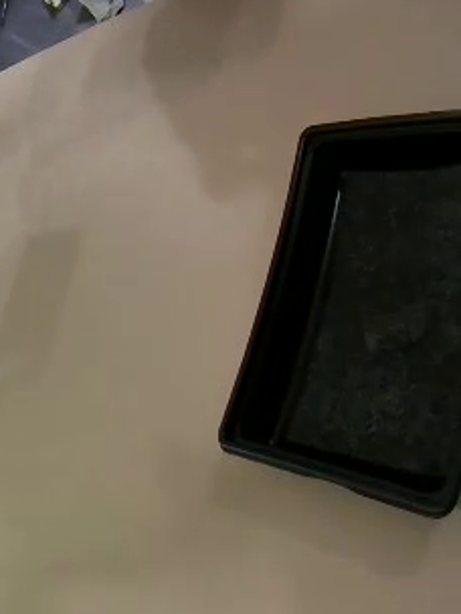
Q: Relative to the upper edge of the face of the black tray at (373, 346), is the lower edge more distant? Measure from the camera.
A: no
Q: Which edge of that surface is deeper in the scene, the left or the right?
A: the left edge
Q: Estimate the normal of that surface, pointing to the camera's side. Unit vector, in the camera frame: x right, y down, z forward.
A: x=-0.61, y=-0.44, z=-0.66
